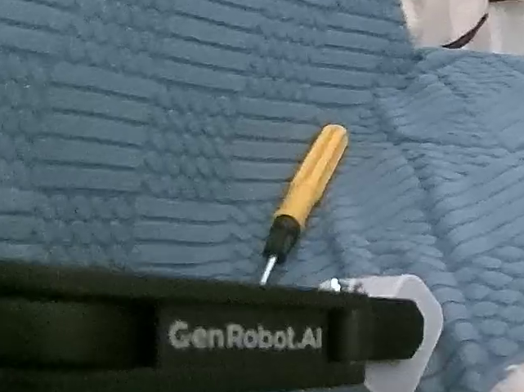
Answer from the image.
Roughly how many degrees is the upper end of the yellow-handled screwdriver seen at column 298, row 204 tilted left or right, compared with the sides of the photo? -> 27 degrees right.
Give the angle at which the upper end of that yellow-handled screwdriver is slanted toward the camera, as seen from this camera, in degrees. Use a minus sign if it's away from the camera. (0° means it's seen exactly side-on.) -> -41
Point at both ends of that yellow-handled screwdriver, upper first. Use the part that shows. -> column 340, row 125 and column 260, row 284
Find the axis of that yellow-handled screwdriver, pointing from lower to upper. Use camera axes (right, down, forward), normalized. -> [0.39, -0.67, 0.64]
